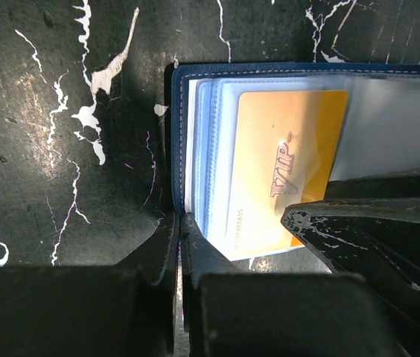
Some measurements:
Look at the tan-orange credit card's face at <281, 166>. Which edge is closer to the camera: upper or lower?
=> upper
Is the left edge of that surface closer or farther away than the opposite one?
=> closer
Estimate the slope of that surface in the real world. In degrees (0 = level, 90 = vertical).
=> 1°
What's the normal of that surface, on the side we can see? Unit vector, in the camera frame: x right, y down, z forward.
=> x=0.31, y=0.40, z=-0.86
